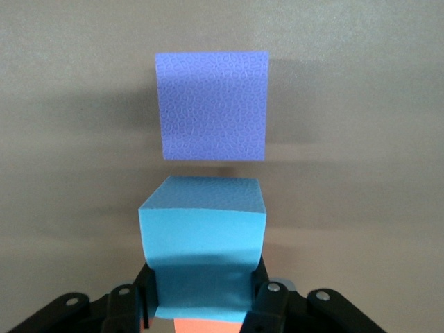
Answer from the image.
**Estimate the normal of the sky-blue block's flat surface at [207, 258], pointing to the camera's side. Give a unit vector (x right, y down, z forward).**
(-0.06, 0.22, -0.97)

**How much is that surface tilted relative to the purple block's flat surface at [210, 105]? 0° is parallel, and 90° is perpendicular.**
8°

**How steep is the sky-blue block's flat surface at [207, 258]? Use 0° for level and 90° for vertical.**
7°

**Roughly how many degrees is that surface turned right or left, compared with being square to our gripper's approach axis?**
3° left

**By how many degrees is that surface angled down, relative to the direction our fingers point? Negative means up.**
7

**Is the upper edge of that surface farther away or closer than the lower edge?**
closer

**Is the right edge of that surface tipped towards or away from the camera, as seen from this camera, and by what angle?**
7° towards

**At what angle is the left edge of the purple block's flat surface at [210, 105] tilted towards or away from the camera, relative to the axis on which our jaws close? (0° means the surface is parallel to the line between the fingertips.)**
7° away

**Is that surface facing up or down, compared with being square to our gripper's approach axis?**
down

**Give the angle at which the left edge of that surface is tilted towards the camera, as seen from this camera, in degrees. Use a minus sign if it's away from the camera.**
-9

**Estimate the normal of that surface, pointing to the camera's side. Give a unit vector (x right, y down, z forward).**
(-0.12, 0.35, -0.93)

